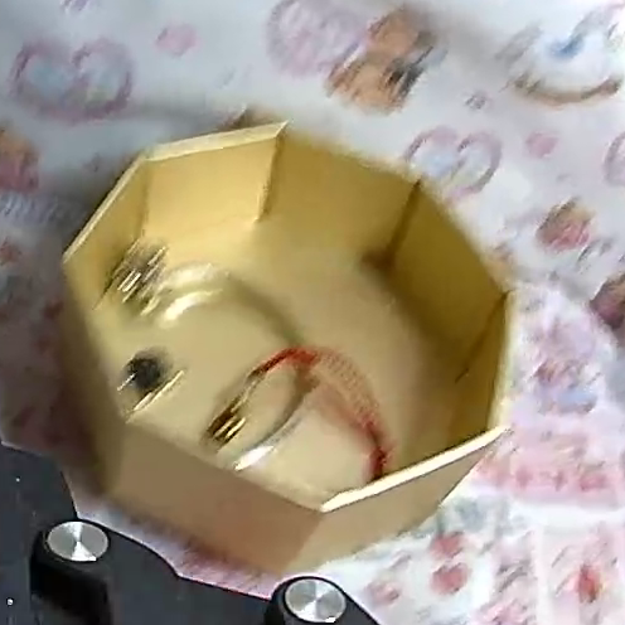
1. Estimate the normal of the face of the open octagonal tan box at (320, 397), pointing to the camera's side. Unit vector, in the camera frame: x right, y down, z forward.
(0.26, -0.64, -0.72)
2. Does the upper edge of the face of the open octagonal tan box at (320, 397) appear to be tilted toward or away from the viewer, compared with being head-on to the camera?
Away
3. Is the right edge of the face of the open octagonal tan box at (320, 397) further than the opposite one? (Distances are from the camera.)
Yes
